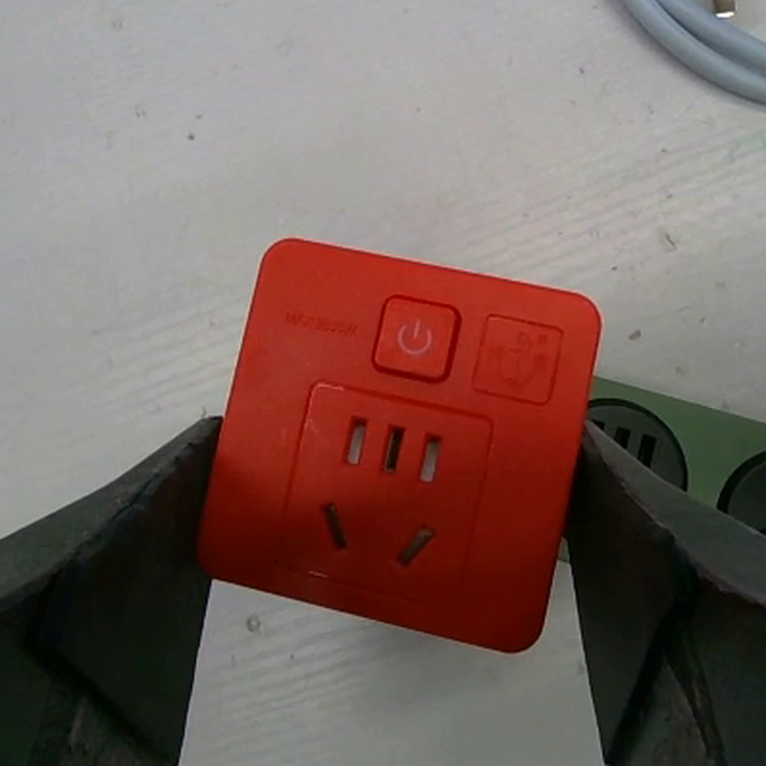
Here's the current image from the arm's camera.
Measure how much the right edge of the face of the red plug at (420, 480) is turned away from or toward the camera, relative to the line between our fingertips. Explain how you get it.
Normal (right, down, forward): x=-0.13, y=0.01, z=-0.99
Line between the fingertips: x=1.00, y=0.01, z=-0.06
Result: toward by 4°

